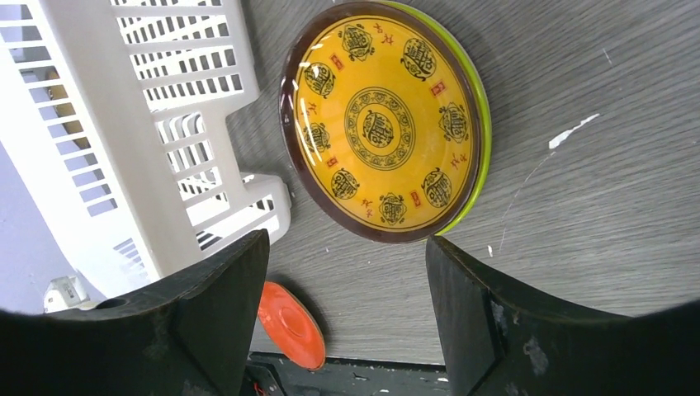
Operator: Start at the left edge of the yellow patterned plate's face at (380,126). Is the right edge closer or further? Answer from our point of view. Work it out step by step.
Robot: Normal (right, down, forward): (-0.60, 0.39, -0.70)
Result: Closer
